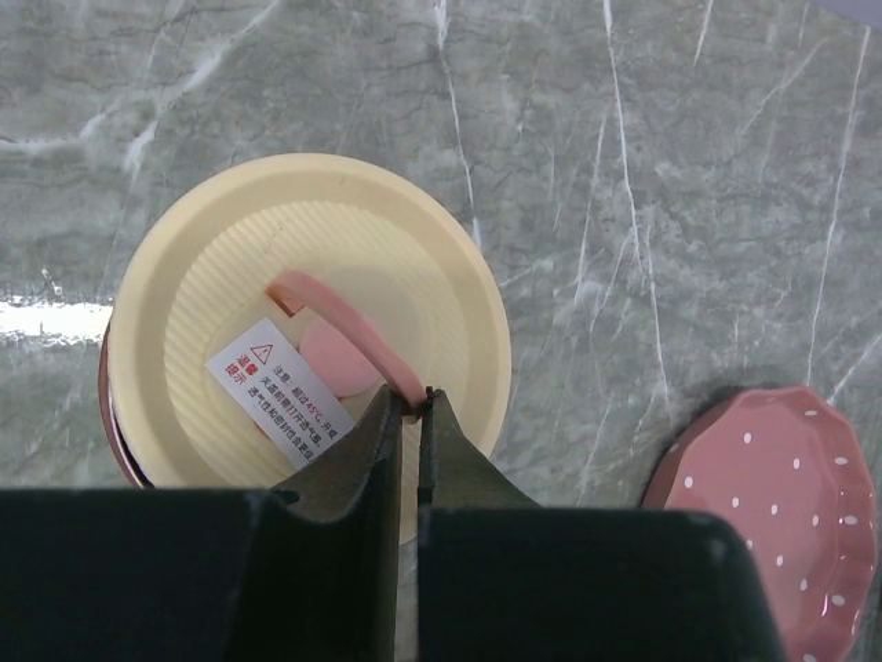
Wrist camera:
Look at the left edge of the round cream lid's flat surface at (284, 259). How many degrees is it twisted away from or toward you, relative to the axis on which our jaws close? 25° toward
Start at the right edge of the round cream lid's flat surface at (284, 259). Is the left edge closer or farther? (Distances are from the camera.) closer
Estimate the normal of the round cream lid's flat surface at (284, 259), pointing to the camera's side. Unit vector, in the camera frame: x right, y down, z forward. x=0.43, y=0.04, z=-0.90
